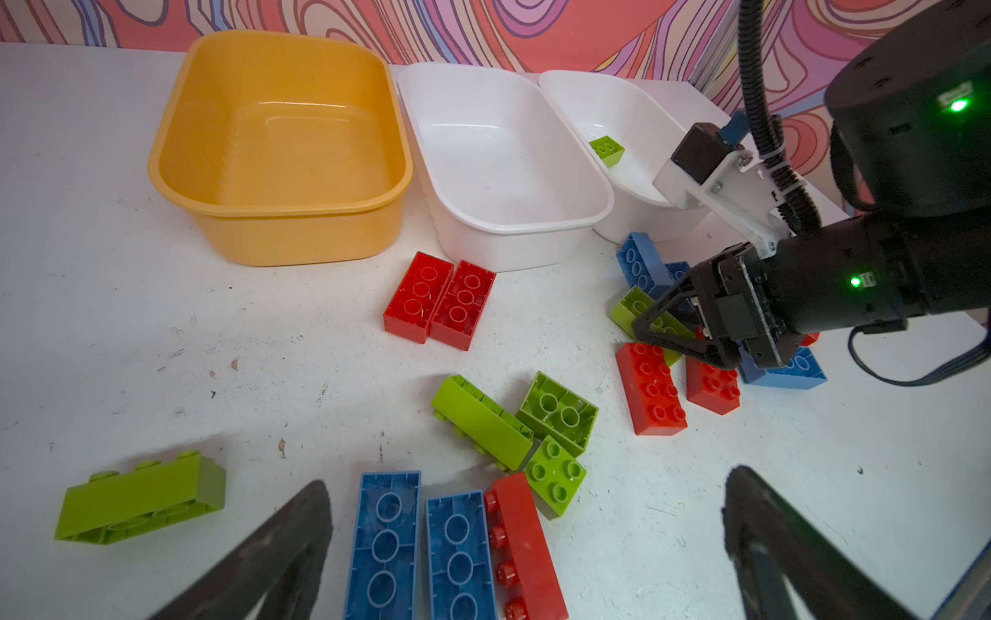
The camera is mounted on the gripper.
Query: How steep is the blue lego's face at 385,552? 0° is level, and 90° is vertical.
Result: 3°
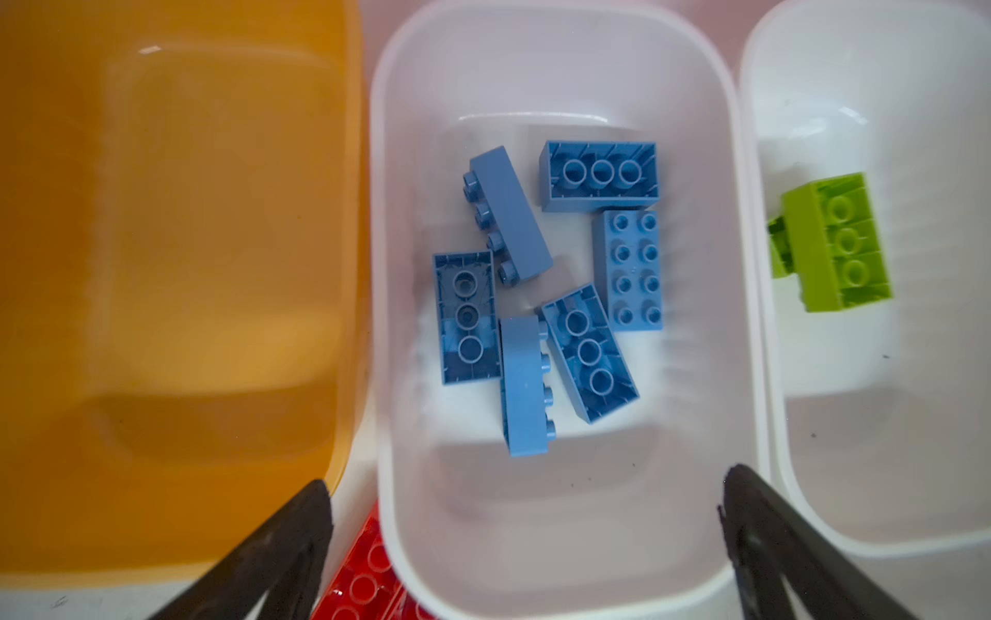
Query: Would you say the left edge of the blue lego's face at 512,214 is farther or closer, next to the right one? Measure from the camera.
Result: closer
